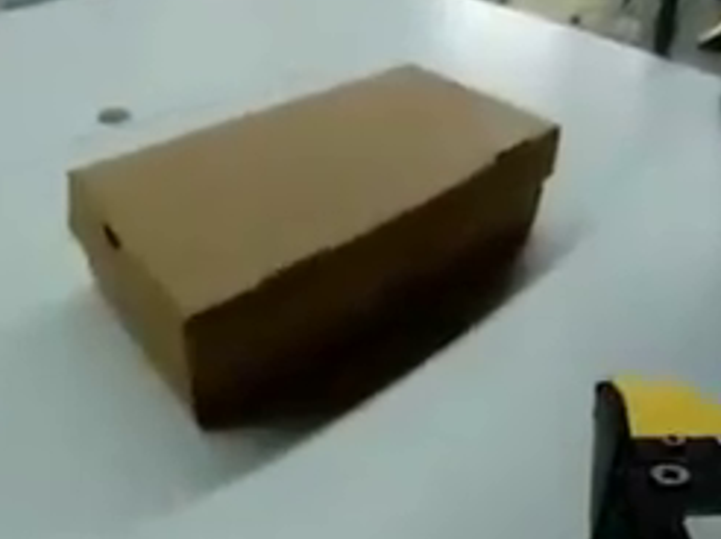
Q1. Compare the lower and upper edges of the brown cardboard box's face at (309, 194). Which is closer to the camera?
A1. The lower edge.

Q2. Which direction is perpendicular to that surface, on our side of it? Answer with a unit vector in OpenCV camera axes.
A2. [0.06, -0.76, -0.65]

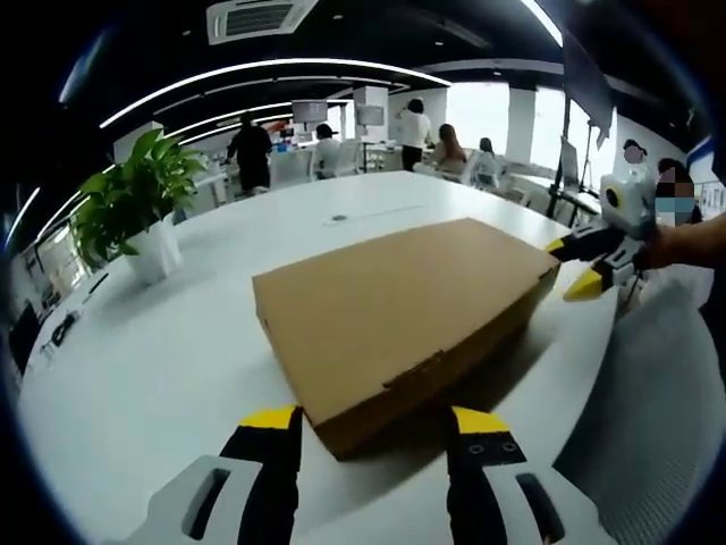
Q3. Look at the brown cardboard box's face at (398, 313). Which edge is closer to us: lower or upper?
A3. The lower edge.

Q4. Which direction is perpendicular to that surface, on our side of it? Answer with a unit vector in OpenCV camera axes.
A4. [-0.05, -0.84, -0.54]

